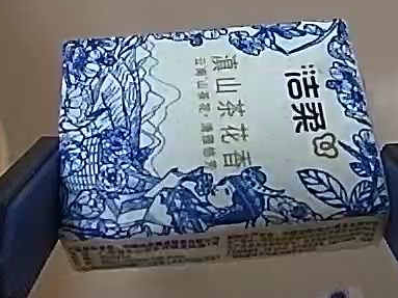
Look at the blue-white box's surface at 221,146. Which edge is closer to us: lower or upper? Lower
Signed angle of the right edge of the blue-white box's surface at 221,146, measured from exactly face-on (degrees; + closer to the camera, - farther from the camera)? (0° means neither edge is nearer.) -1
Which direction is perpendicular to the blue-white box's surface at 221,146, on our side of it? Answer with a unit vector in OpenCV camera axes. [-0.01, -0.45, -0.89]
